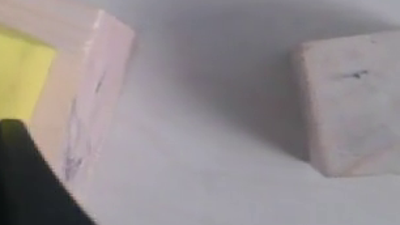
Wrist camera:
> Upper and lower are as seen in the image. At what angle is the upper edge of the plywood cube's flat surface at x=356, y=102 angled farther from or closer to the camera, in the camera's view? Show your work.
Normal (right, down, forward): (-0.09, 0.03, -1.00)
Result: 0°
